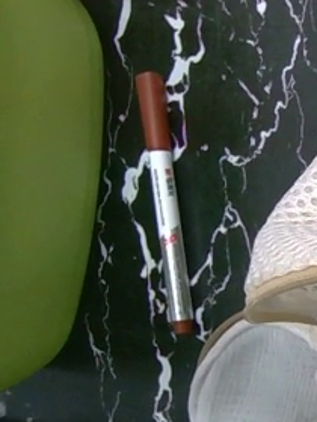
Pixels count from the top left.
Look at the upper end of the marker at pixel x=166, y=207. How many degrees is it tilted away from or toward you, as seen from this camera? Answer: 5 degrees away from me
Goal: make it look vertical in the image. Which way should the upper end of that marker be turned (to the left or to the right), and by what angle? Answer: Turn it 8 degrees to the right
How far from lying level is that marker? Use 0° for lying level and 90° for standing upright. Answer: 2 degrees
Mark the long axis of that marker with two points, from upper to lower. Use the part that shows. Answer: x=147, y=72 and x=184, y=334
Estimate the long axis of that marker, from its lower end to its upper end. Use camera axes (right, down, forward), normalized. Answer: (-0.09, -0.99, 0.07)
